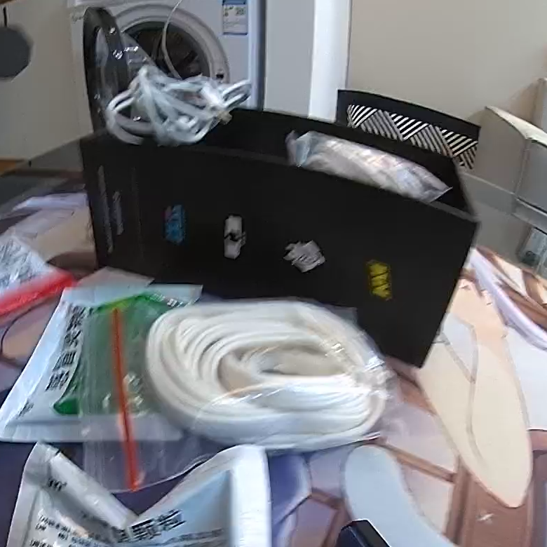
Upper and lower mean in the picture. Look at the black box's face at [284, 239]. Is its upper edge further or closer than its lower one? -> closer
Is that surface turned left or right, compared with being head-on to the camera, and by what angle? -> 19° left
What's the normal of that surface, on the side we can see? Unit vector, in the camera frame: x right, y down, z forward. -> [-0.32, 0.45, -0.83]
